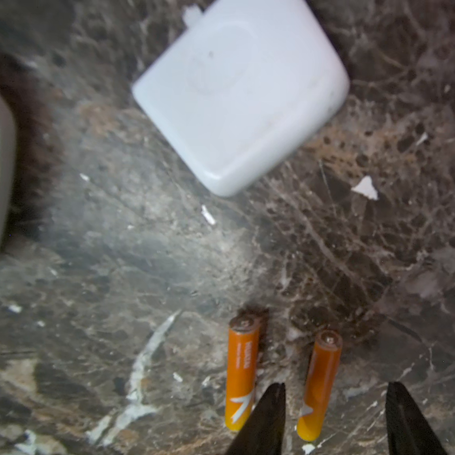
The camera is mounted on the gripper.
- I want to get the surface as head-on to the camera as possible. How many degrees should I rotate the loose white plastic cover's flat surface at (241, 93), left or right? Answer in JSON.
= {"turn": "right", "degrees": 16}
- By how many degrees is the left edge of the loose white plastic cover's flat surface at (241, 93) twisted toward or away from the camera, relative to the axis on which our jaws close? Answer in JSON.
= {"direction": "toward", "degrees": 1}
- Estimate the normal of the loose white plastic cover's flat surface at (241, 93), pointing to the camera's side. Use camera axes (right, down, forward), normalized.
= (-0.33, 0.22, -0.92)
